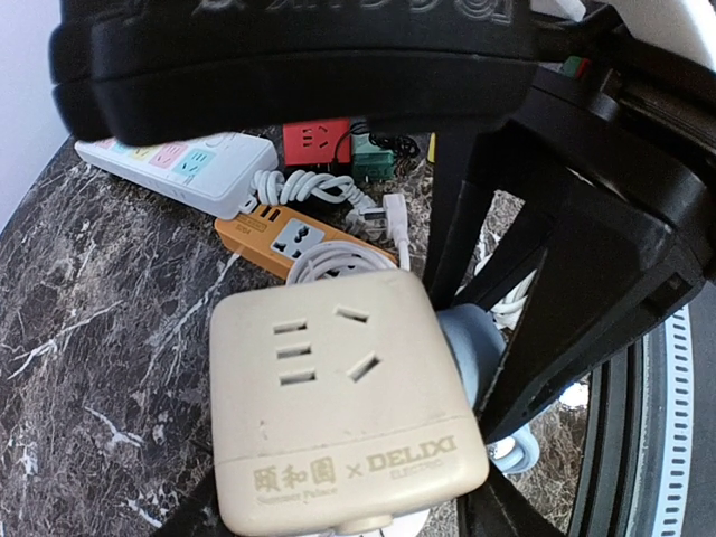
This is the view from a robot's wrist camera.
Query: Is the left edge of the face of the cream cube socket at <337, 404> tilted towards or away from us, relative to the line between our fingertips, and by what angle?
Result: Towards by 2°
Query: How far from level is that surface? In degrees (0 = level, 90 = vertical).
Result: 15°
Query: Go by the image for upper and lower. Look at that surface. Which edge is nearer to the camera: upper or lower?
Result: Lower
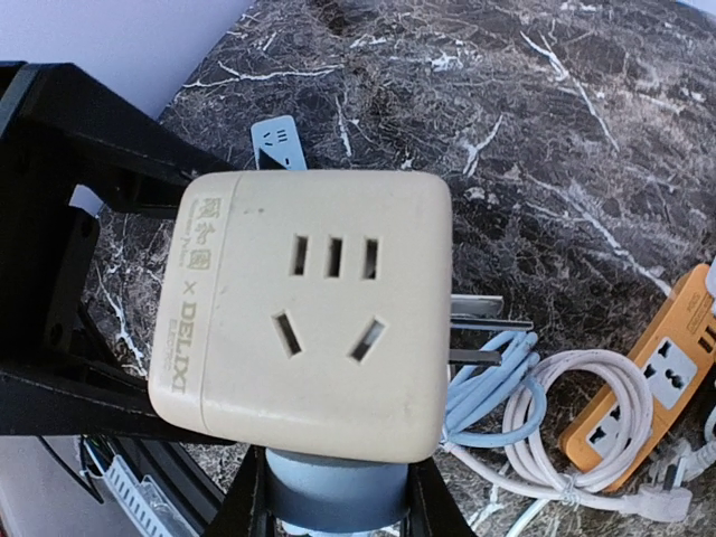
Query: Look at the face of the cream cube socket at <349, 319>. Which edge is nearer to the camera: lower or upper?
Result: Lower
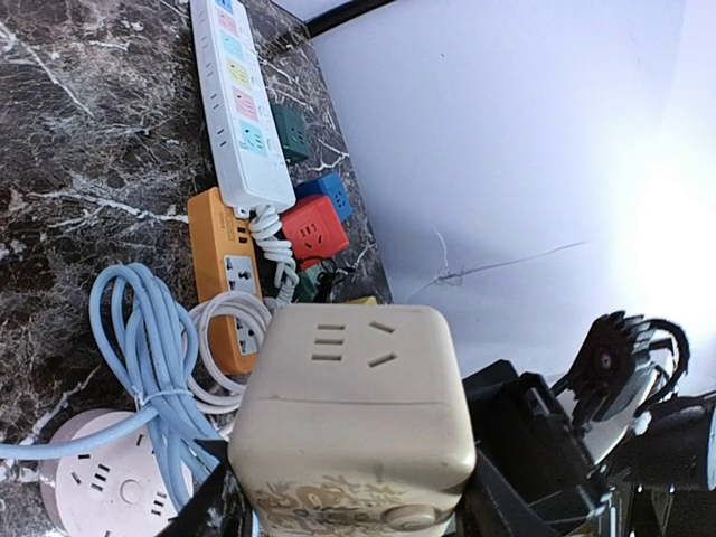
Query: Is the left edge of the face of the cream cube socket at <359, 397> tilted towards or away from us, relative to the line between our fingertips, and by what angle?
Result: Towards by 1°
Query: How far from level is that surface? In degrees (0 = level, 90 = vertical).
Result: 66°
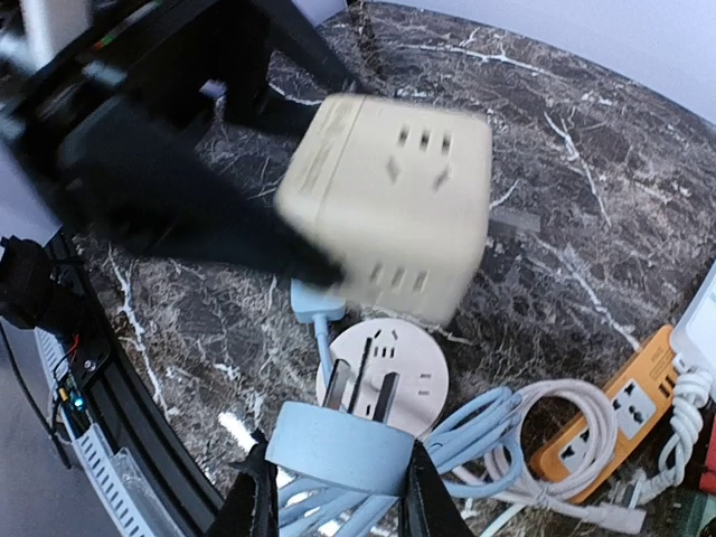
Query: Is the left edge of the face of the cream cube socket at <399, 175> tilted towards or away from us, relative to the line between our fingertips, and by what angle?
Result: Away by 2°
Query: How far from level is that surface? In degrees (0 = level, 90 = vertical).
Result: 11°
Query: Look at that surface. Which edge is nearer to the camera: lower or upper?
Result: Lower
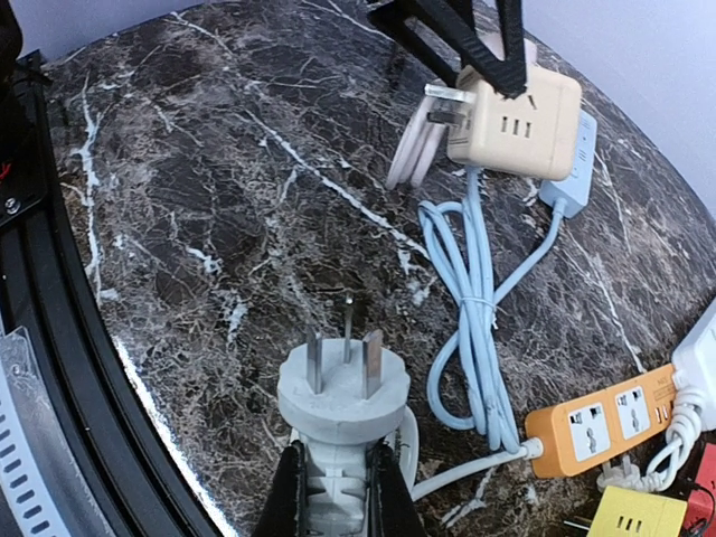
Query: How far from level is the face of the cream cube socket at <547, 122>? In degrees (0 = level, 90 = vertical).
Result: 45°
